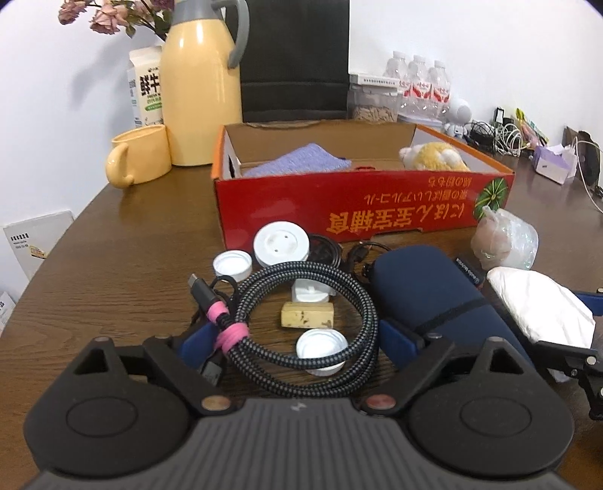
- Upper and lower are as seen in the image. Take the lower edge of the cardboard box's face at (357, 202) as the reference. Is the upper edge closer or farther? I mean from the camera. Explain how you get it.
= Normal (right, down, forward): x=0.23, y=0.60, z=-0.76
Result: closer
